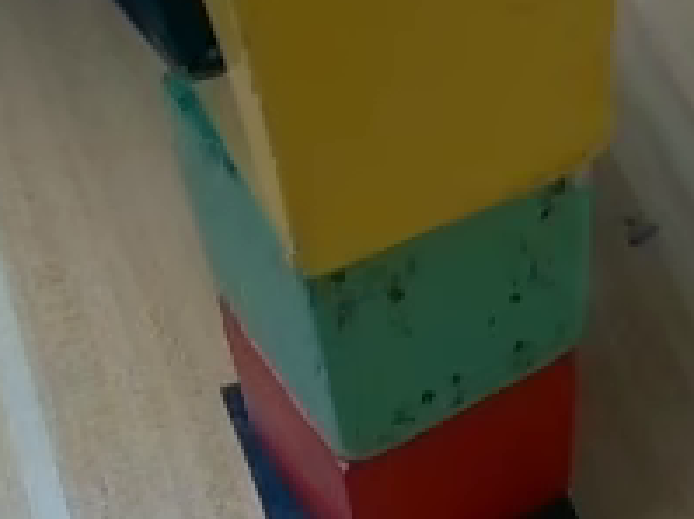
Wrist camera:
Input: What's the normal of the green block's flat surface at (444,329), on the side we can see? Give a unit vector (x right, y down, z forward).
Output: x=0.46, y=0.57, z=-0.68
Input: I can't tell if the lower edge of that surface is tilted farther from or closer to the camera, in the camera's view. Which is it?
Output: Farther
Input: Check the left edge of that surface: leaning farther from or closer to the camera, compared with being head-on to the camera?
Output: Closer
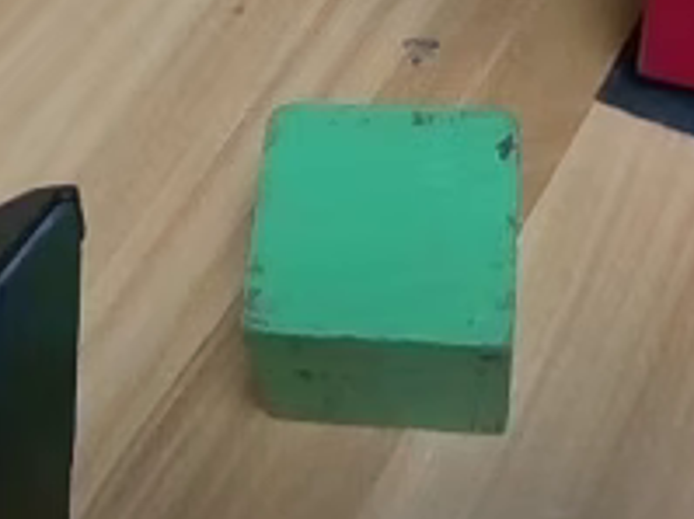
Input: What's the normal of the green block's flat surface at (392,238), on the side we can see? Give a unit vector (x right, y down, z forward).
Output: x=-0.09, y=-0.45, z=-0.89
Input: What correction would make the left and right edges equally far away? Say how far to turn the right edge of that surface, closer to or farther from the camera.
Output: Turn it farther from the camera by 4°
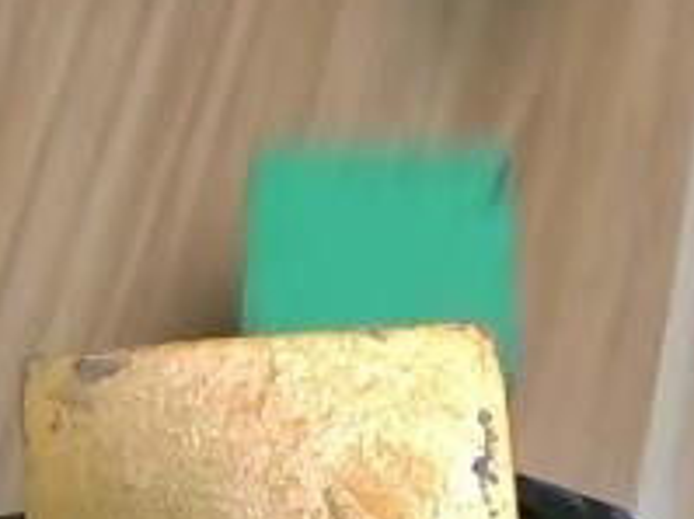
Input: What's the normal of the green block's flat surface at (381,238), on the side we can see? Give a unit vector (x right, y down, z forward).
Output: x=0.06, y=-0.48, z=-0.88
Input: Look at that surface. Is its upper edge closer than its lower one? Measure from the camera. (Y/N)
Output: N
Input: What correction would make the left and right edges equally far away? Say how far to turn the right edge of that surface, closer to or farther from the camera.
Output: Turn it closer to the camera by 5°
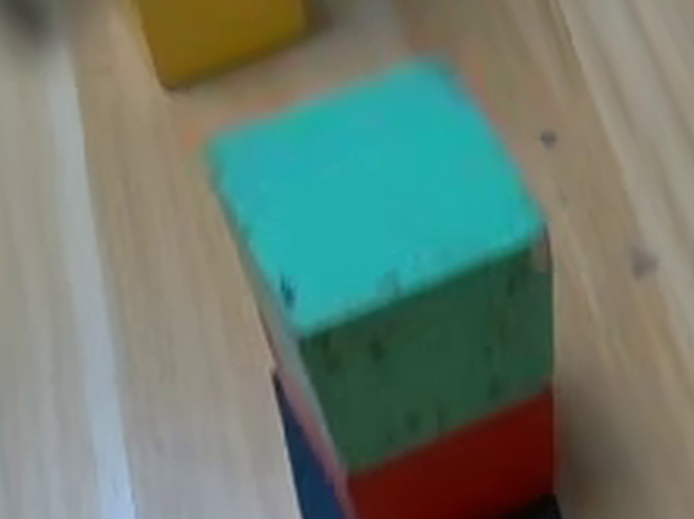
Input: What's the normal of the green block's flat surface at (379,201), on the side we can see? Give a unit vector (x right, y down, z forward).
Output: x=-0.15, y=-0.65, z=-0.74
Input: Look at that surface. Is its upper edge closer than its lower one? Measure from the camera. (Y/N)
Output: N
